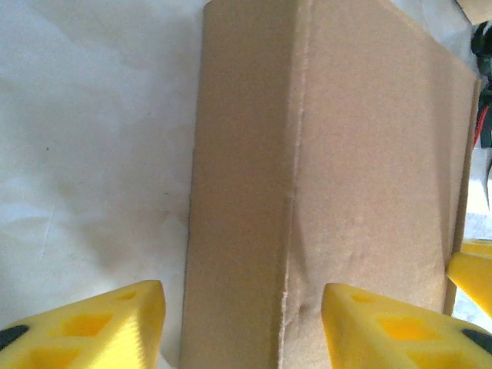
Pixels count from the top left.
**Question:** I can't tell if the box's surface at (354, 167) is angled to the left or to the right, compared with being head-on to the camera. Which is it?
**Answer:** To the right

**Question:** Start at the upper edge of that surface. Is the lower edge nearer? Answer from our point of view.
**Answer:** No

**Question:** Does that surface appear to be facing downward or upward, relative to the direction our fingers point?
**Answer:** Upward

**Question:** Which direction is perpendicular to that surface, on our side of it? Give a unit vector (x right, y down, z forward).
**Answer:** (0.64, 0.11, -0.76)

